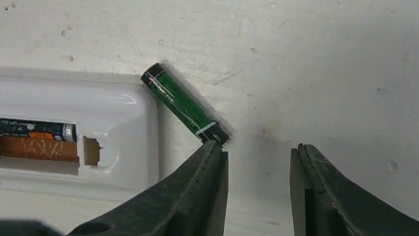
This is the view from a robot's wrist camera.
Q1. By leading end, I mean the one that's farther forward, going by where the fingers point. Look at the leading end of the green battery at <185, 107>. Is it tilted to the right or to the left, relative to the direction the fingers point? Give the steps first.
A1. Ends: left <147, 69>; right <223, 144>
Axis, right to left (right, down, forward): (-0.71, -0.70, -0.05)
Fingers: (0.08, -0.80, 0.60)
Result: left

